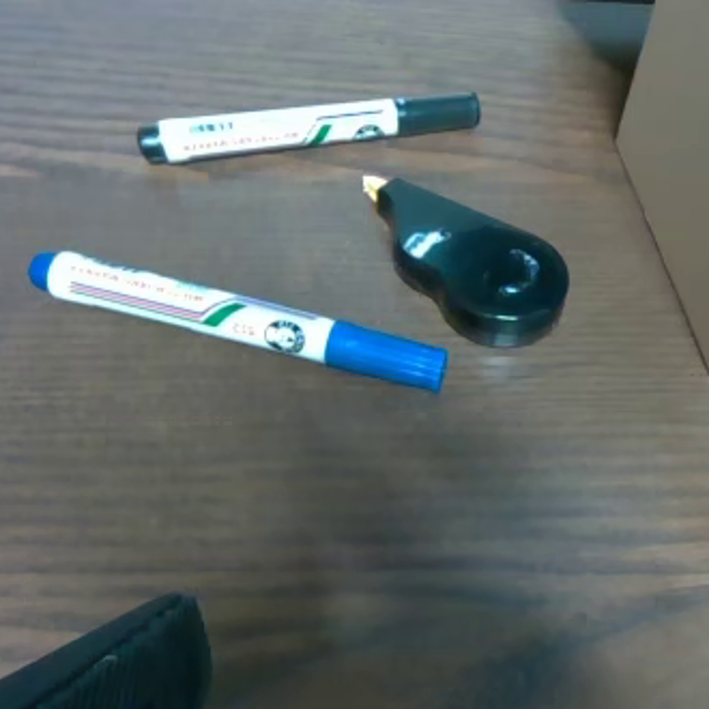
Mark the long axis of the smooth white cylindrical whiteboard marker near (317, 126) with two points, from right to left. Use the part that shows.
(479, 109) and (138, 145)

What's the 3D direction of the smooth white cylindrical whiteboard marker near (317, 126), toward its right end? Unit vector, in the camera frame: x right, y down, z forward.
[0.97, -0.21, 0.11]

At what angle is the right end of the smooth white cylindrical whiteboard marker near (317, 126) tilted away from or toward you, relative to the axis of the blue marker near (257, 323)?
25° away from me

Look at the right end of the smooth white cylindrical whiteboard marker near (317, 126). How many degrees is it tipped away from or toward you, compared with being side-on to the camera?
7° away from me

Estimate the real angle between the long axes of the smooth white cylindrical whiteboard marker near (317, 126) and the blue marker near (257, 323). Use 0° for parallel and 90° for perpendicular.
32°

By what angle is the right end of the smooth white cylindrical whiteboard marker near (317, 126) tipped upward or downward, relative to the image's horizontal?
6° upward

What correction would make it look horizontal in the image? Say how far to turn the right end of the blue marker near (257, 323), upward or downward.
turn it 14° upward

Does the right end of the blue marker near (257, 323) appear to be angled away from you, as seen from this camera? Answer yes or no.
no

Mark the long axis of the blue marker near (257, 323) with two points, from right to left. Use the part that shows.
(444, 370) and (30, 266)

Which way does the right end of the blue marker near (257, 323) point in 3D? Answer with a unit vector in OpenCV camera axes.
[0.95, 0.24, -0.21]

